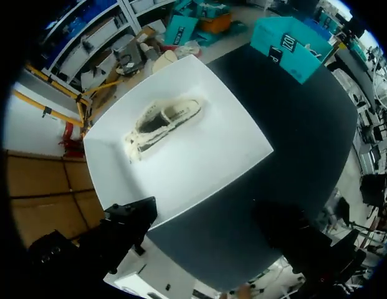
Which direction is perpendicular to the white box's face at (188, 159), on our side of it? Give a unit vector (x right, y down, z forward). [-0.15, -0.16, -0.98]
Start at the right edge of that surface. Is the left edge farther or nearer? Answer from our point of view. Farther.
